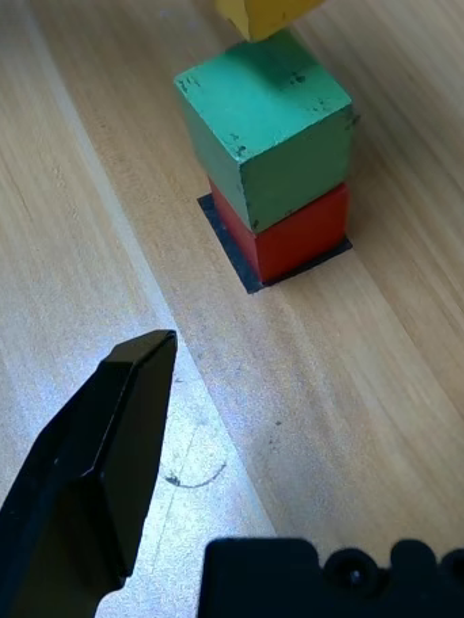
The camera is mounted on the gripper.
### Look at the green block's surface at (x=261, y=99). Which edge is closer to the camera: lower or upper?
Lower

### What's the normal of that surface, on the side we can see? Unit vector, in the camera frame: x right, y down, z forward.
(-0.15, -0.40, -0.90)

